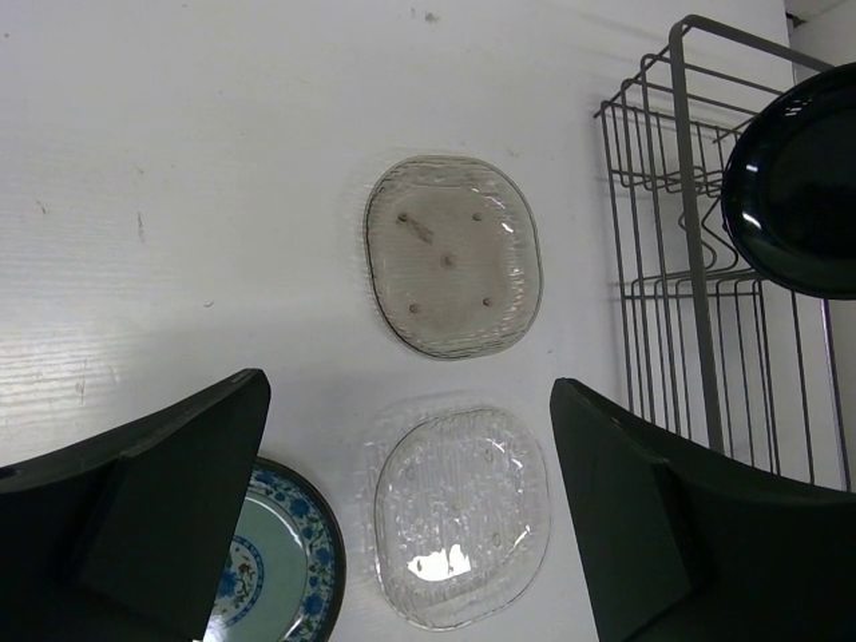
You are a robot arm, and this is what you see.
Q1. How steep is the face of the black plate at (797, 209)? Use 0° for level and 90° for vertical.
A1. 70 degrees

